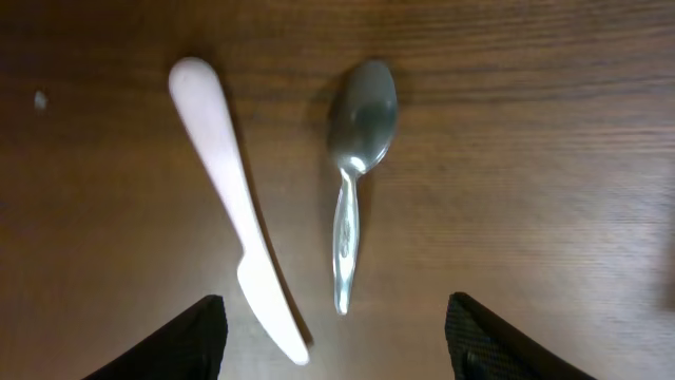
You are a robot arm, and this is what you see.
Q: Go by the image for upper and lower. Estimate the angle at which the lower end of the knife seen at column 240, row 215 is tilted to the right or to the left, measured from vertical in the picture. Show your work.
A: Ends: lower column 291, row 370; upper column 188, row 57
Result: to the right by 18°
